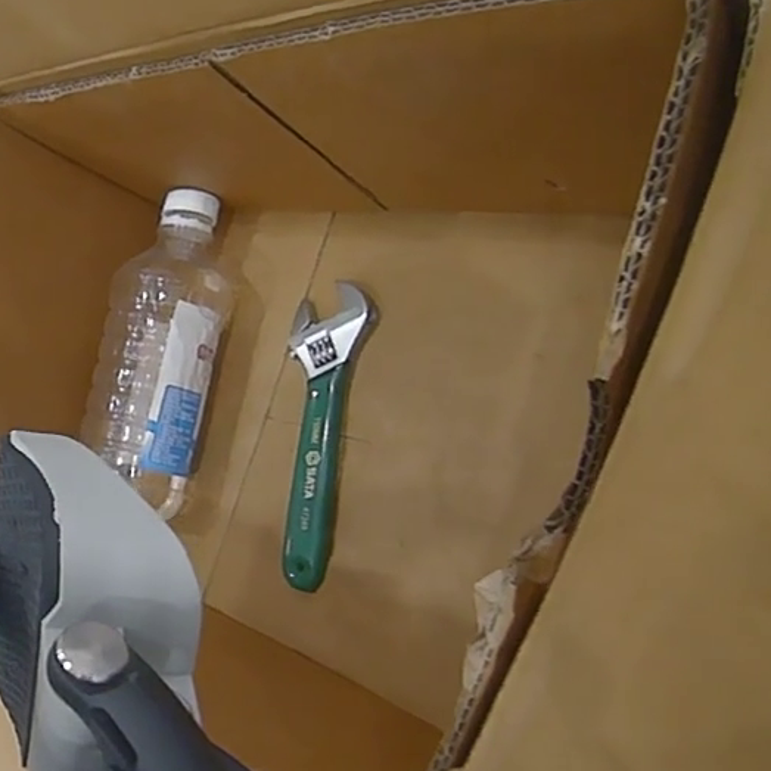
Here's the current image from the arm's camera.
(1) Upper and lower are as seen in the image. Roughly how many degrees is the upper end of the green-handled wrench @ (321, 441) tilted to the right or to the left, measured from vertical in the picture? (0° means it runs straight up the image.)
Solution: 6° right
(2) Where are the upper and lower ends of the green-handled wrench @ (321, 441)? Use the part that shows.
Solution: (337, 283) and (303, 593)
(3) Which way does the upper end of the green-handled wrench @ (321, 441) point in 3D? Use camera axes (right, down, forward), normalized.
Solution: x=0.07, y=-0.98, z=0.17
